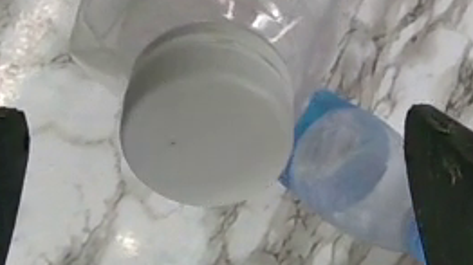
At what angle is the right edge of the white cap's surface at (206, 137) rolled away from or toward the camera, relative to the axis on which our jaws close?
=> 2° away
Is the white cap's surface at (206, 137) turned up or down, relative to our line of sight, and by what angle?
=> 38° down
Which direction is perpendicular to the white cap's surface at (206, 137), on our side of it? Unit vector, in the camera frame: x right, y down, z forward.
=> (0.03, 0.60, -0.80)
